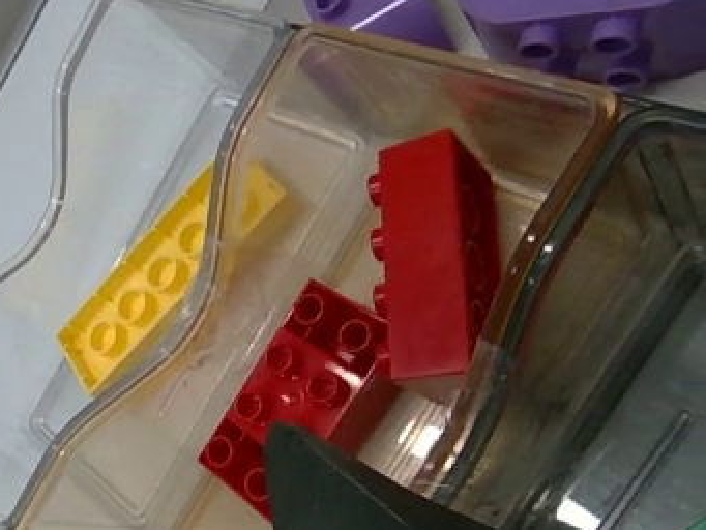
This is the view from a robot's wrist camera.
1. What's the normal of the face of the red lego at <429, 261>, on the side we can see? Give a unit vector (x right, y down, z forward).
(-0.43, -0.33, -0.84)
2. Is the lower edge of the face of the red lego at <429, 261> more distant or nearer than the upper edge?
nearer
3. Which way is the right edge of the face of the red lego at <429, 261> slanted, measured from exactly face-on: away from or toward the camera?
toward the camera
